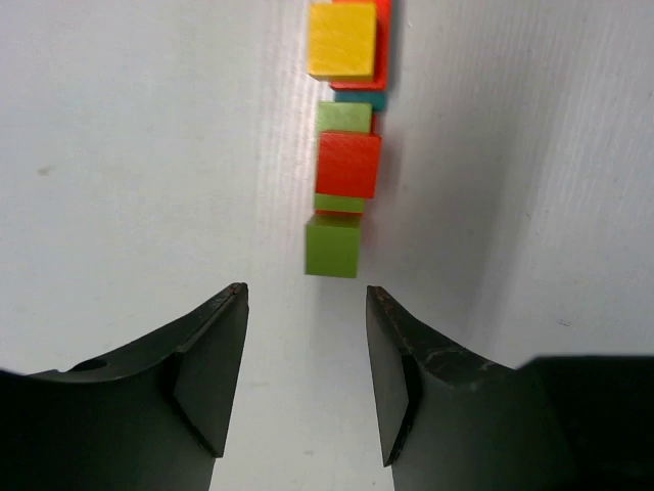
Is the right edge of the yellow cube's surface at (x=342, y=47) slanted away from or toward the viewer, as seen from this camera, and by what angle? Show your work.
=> Normal (right, down, forward): (-0.12, 0.31, -0.94)
Result: Toward the viewer by 5 degrees.
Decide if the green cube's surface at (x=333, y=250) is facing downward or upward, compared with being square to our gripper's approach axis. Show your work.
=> Normal (right, down, forward): (-0.11, 0.32, -0.94)
Fingers: (0.00, -0.77, 0.64)
Result: Upward.
